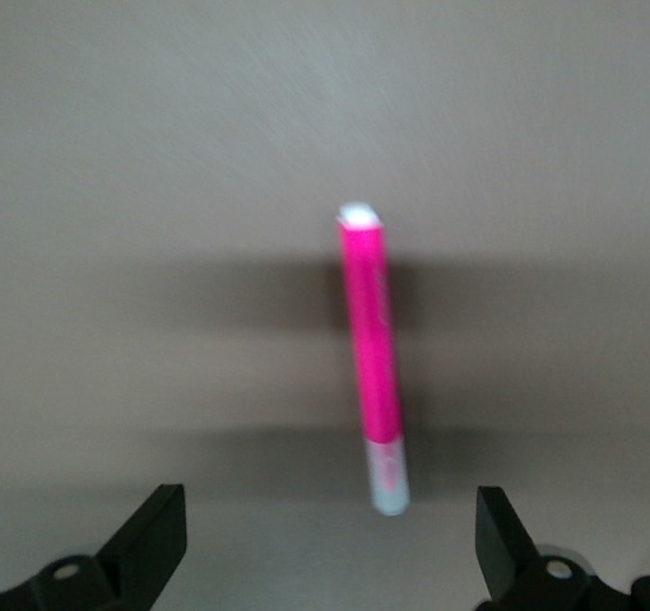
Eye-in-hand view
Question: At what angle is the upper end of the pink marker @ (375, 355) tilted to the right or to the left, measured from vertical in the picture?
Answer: 7° left

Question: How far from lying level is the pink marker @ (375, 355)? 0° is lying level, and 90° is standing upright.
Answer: 4°

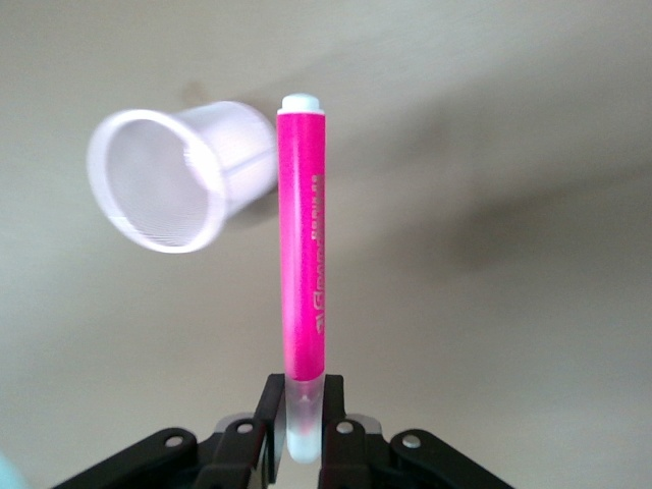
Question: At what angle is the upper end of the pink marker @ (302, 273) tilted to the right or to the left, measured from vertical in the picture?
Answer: 1° left

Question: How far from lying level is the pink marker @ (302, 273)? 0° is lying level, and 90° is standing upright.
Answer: 10°

